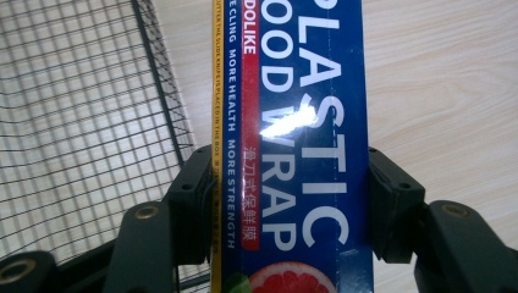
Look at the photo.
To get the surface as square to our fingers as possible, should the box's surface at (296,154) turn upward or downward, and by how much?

Turn it 26 degrees downward.

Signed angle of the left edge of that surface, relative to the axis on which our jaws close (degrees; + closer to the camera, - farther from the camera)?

7

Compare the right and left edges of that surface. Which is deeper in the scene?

The right edge.

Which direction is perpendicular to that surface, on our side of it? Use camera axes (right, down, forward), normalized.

[0.12, -0.15, -0.98]

